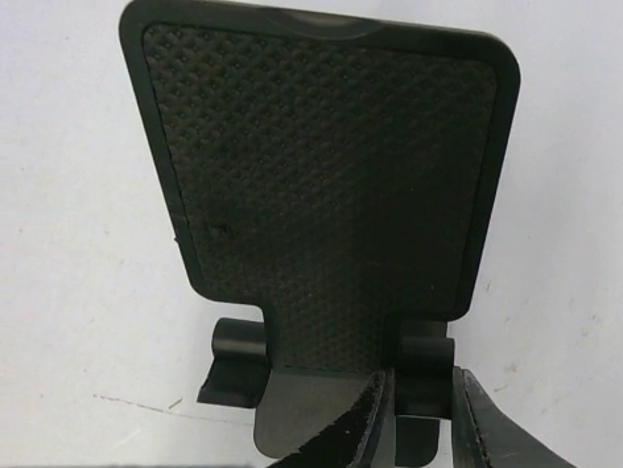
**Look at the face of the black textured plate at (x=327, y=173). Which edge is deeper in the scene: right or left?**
The left edge.

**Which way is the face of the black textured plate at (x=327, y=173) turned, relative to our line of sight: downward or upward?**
Downward.

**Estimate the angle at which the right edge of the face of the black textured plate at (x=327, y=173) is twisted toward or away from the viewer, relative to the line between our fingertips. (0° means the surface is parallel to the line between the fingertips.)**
1° toward the viewer.

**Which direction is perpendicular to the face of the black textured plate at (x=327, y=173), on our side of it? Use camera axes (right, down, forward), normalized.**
[-0.18, 0.56, -0.81]

